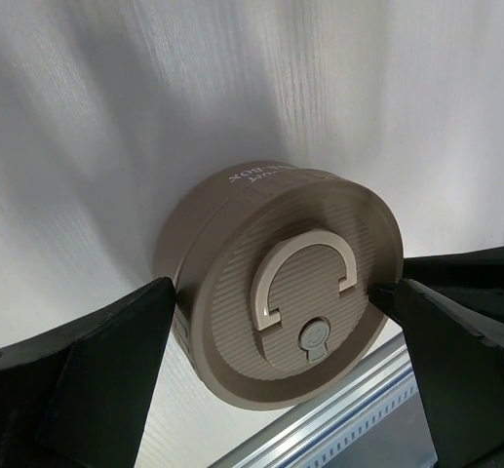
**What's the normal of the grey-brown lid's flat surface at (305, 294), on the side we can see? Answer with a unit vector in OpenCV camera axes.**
x=0.43, y=0.33, z=-0.84

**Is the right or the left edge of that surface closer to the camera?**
the left edge

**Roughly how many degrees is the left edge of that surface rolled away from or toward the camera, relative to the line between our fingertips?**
toward the camera by 31 degrees

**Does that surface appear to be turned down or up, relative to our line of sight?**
down

